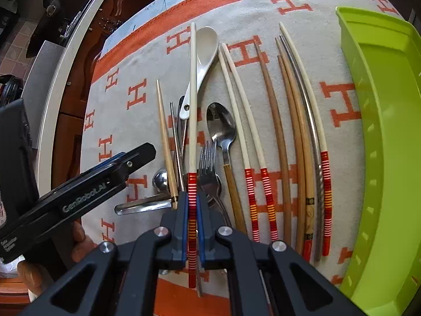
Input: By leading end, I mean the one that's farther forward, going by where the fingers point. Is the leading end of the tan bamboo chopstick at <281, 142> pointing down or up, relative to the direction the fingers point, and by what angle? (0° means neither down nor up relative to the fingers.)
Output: 63° up
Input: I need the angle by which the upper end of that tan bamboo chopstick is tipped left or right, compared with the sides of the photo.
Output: 9° left
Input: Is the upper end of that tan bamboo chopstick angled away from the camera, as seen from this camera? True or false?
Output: true
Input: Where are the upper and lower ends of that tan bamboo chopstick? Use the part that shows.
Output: <254, 42> and <286, 244>
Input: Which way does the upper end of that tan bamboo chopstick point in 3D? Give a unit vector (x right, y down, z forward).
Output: (-0.07, -0.99, 0.16)
